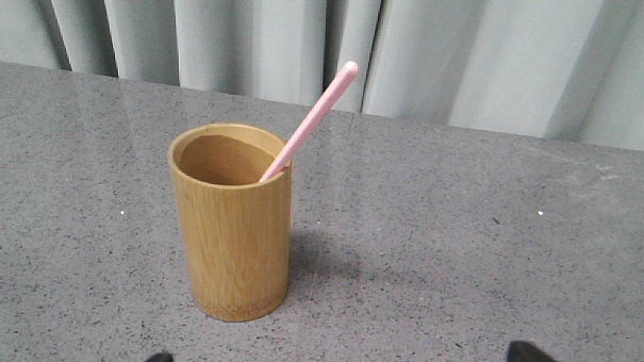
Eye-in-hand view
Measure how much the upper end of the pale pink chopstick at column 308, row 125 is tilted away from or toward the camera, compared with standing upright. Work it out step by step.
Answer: Ends: upper column 356, row 63; lower column 262, row 184
Axis, lower to upper (right, down, forward): (0.51, -0.55, -0.66)
Up: (0.07, -0.82, -0.57)
Result: 15° toward the camera
